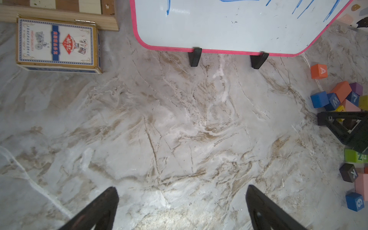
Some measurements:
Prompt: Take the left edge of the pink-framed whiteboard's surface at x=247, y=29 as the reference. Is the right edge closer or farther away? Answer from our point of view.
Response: farther away

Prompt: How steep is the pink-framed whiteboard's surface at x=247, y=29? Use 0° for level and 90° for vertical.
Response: 60°

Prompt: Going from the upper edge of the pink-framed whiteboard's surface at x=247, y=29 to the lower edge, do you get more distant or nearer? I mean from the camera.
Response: more distant

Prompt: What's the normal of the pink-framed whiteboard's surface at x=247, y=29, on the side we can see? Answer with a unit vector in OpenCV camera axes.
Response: x=0.22, y=0.81, z=-0.55

